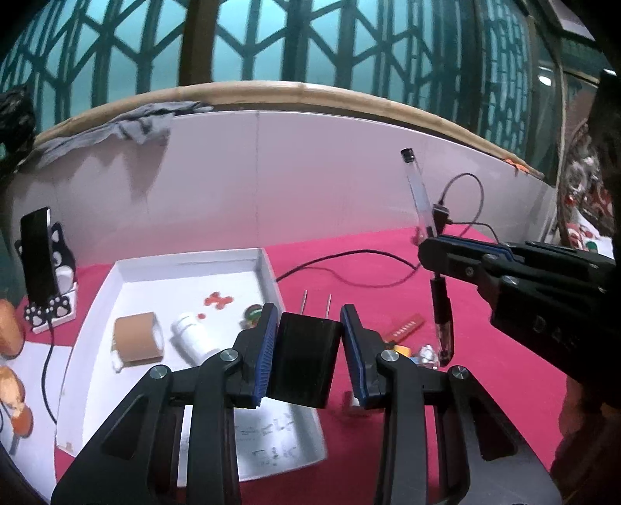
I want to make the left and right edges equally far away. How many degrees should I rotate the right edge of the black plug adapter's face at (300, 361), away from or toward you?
Turn it away from me by 6°.

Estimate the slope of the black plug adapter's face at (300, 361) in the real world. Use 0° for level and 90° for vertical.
33°.

